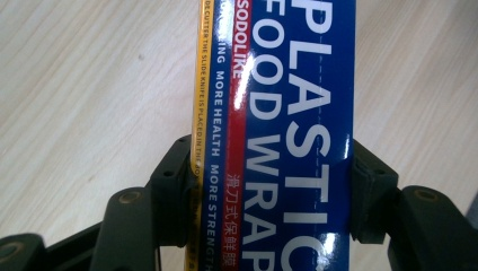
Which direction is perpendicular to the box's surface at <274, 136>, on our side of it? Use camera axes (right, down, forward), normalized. (0.06, -0.07, -1.00)
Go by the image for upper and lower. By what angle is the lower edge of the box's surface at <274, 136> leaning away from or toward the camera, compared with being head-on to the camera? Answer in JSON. {"direction": "toward", "degrees": 4}
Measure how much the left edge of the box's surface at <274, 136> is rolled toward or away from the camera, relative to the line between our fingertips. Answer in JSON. {"direction": "toward", "degrees": 3}
